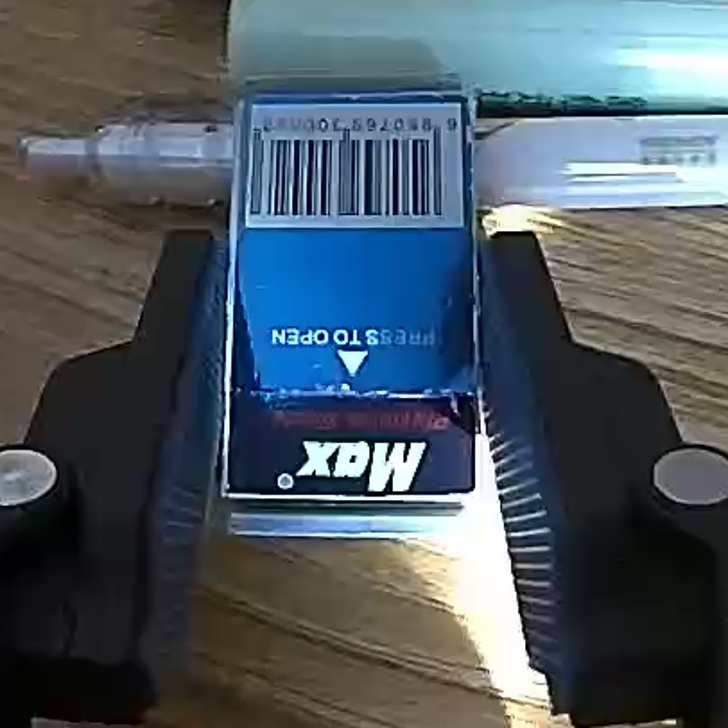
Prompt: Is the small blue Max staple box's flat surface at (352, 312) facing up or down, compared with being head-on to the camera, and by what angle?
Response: up by 11°

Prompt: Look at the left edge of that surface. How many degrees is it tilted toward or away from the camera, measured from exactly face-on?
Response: away by 1°

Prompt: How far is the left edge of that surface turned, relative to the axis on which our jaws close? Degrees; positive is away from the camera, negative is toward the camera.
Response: 2

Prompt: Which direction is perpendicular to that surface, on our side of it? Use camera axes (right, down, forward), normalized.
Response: (-0.01, -0.15, -0.99)

